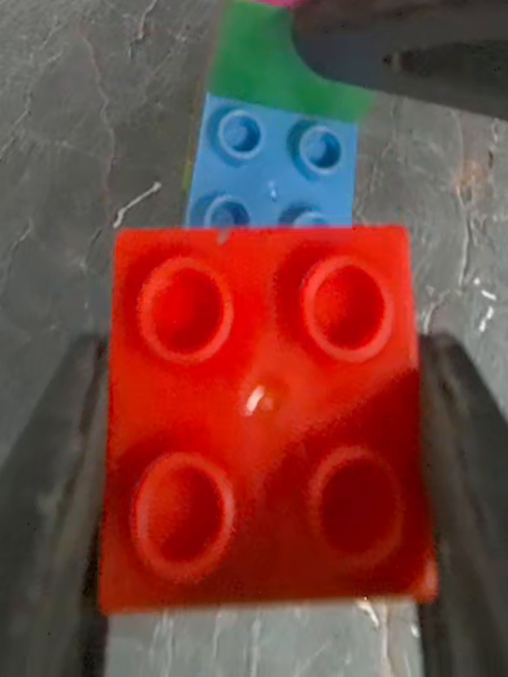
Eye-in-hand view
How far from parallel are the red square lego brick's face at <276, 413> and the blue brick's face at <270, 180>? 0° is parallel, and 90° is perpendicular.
7 degrees
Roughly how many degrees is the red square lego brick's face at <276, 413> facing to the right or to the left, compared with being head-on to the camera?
3 degrees to the right
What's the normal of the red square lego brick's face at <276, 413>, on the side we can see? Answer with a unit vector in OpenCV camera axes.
(0.03, -0.03, -1.00)
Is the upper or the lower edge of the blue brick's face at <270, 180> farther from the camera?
the upper edge
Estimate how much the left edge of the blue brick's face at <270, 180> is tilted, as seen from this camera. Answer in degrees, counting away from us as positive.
-8
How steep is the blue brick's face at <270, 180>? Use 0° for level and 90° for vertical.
4 degrees
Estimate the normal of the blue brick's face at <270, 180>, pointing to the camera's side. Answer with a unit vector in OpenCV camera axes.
(0.11, -0.13, -0.99)
